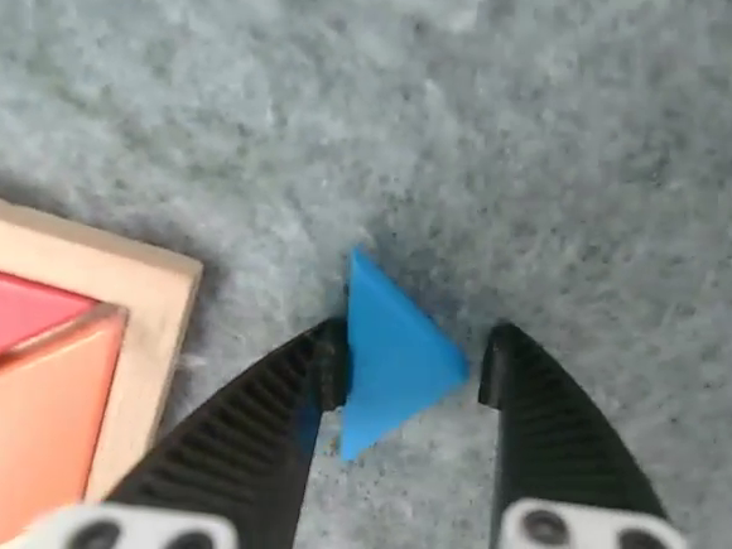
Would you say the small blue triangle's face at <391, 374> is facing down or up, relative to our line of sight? down
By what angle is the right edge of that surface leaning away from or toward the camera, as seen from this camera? toward by 7 deg
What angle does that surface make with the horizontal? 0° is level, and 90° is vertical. 10 deg
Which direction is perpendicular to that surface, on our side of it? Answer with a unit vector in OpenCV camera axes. [-0.15, 0.36, -0.92]
